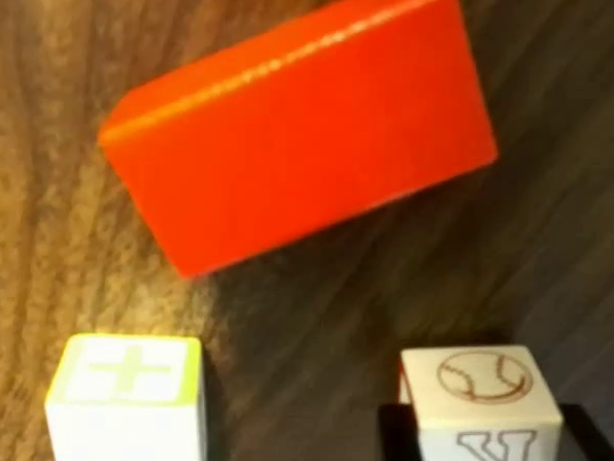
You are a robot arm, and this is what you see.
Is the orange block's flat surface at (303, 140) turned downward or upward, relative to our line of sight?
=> down
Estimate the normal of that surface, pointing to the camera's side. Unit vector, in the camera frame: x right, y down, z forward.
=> [0.04, 0.43, -0.90]
